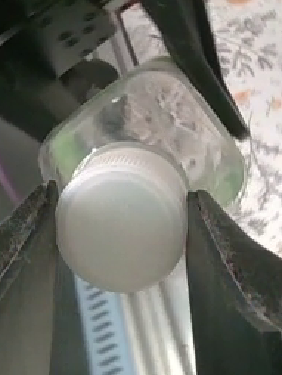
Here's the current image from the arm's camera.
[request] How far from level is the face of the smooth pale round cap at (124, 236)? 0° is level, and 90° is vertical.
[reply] 59°
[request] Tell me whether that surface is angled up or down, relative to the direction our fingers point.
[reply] up
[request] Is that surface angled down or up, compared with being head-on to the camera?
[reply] down
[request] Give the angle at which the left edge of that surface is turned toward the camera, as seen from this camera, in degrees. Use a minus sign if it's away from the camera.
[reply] -2
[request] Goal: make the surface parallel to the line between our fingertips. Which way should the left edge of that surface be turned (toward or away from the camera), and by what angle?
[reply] turn it 1° toward the camera
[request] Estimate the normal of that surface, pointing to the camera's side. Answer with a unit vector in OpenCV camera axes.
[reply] [-0.01, 0.36, -0.93]
